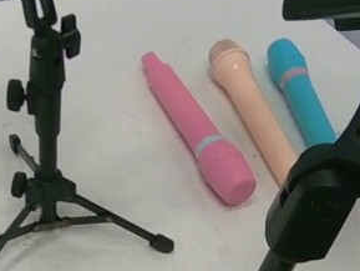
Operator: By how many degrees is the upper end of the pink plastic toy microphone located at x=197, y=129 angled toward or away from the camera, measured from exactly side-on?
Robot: 44° away.
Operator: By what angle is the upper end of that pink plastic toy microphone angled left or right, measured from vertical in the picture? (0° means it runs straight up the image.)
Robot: 34° left.
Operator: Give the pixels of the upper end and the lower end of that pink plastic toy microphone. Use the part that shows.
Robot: x=145, y=54 and x=245, y=200
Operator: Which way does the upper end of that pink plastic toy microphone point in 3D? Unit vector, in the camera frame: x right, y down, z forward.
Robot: (-0.41, -0.61, 0.68)
